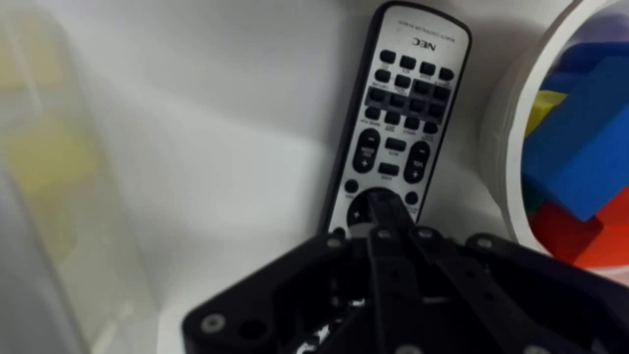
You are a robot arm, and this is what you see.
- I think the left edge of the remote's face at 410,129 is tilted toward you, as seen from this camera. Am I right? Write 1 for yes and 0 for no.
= 1
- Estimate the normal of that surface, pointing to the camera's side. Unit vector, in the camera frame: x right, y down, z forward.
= [0.17, 0.24, -0.96]
